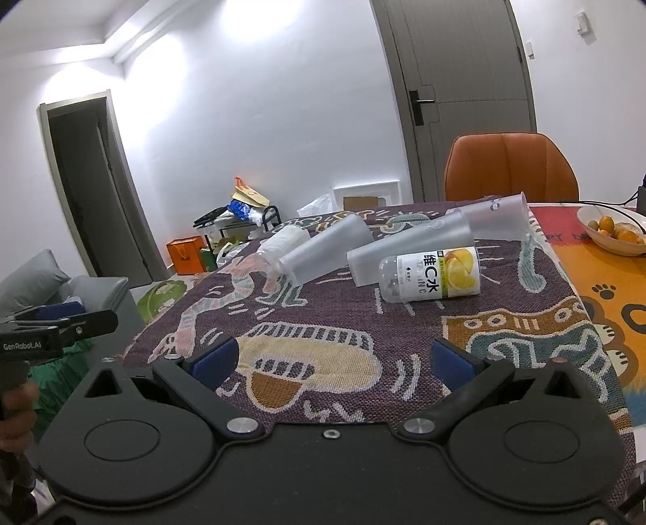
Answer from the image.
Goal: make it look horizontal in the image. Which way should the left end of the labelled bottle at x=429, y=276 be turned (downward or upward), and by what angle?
turn it up by 8 degrees
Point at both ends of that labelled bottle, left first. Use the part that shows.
x=379, y=283 and x=480, y=269
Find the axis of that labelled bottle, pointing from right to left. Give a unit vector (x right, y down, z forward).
(-0.92, 0.14, 0.38)
